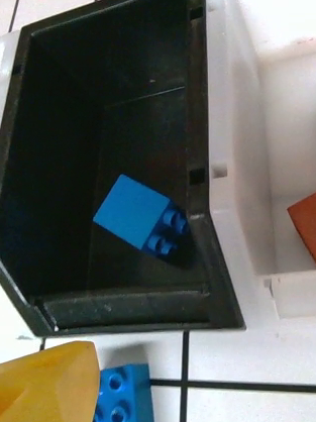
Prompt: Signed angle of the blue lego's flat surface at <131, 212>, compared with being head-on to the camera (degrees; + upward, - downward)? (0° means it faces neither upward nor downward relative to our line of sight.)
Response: 21

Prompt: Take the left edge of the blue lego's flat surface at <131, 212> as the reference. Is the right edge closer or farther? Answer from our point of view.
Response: closer

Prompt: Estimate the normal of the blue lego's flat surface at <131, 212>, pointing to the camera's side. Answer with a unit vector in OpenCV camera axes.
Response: x=-0.42, y=-0.31, z=-0.85

